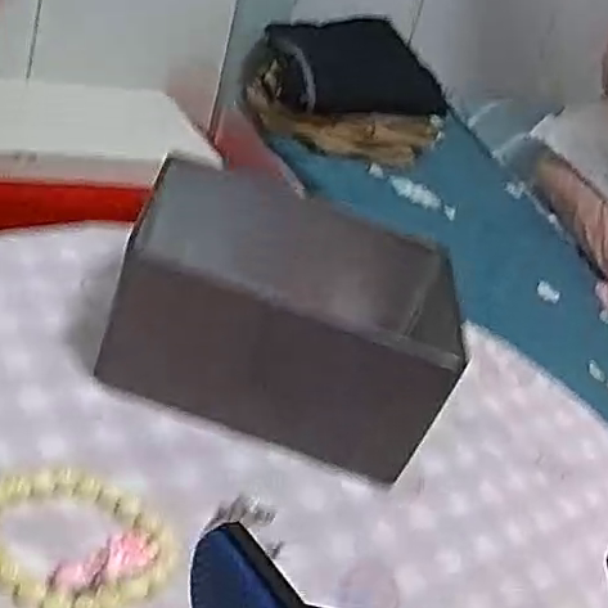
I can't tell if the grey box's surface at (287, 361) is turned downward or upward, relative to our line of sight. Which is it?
downward
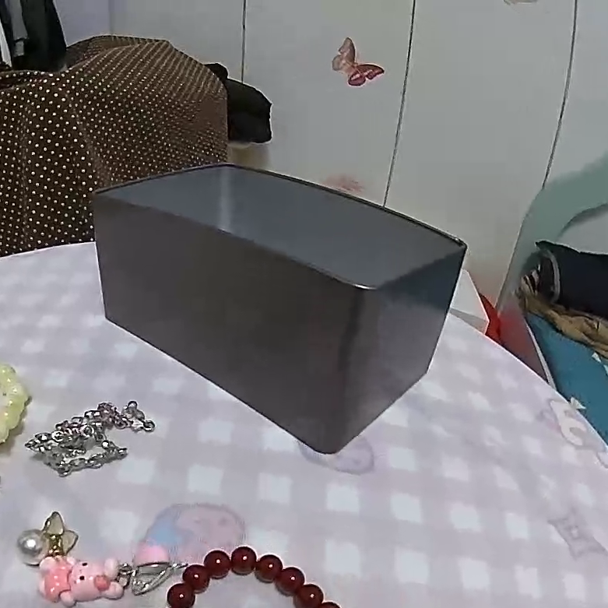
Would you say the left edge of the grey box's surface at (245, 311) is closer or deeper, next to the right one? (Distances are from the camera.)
deeper
